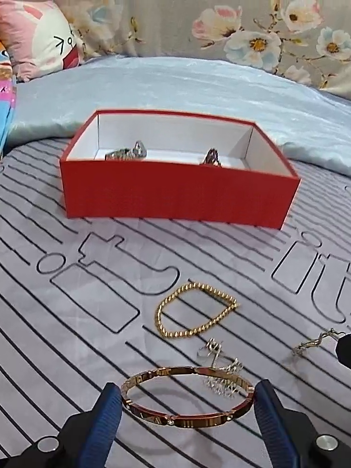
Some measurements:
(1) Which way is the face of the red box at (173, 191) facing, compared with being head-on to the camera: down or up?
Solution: Down
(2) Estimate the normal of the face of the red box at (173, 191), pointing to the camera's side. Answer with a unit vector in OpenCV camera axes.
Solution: (0.04, 0.66, -0.75)
